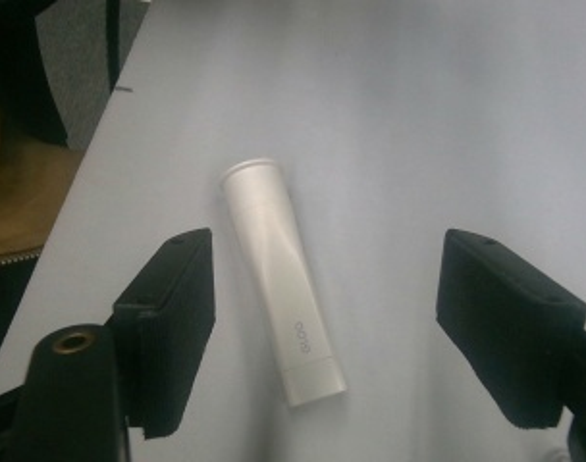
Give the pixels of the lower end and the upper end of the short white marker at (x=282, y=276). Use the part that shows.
(x=319, y=399) and (x=247, y=161)

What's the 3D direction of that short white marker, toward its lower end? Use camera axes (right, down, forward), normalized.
x=0.29, y=0.91, z=-0.28

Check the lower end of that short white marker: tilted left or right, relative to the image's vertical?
Right.

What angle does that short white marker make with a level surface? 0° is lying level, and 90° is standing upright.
3°.

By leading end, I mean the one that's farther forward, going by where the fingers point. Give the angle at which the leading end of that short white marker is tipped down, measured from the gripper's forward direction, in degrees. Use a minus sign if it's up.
-54

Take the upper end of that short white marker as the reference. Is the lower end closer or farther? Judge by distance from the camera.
Closer.

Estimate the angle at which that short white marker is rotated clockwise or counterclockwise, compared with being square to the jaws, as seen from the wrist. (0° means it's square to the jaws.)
Counterclockwise by 20°.

